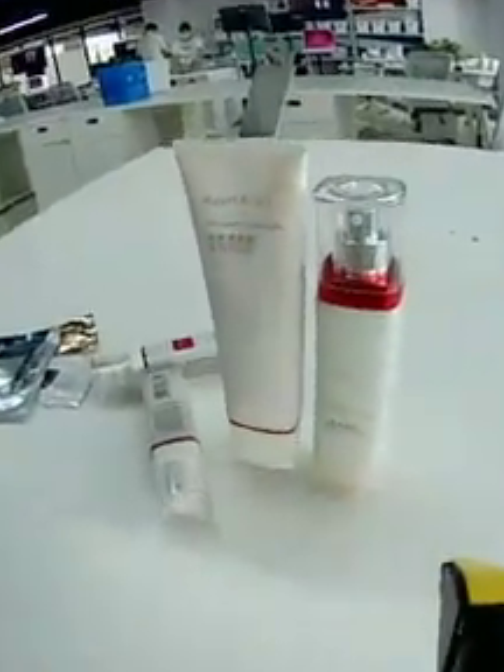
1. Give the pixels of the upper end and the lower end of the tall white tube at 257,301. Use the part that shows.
237,134 and 270,469
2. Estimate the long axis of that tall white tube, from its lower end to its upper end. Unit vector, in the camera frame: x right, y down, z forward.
(-0.08, -0.87, -0.49)
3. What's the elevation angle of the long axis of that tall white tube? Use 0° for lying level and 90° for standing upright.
86 degrees
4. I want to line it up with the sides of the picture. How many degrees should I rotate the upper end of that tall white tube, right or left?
Turn it 6 degrees right
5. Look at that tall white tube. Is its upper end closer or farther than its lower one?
Closer
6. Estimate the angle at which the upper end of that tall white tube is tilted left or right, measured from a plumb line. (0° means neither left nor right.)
0 degrees
